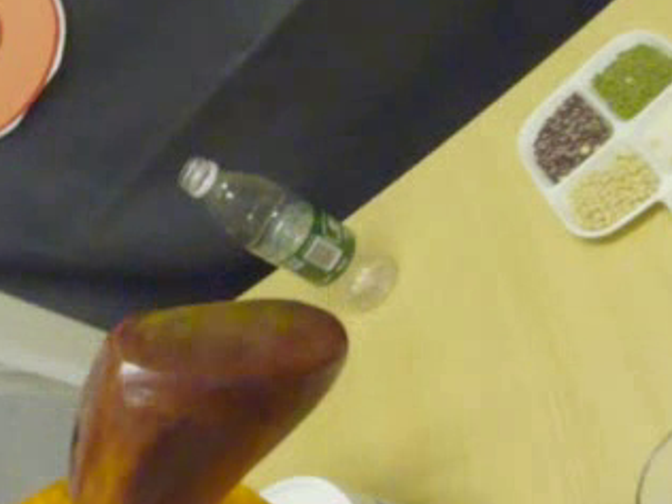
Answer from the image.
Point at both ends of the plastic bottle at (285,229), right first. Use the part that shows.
(388,291) and (182,169)
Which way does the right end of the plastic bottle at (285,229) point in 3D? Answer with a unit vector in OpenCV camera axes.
[0.75, 0.51, 0.43]
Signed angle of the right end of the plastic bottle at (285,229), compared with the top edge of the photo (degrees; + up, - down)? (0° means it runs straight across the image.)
-31
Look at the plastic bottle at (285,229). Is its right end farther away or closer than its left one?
Farther away
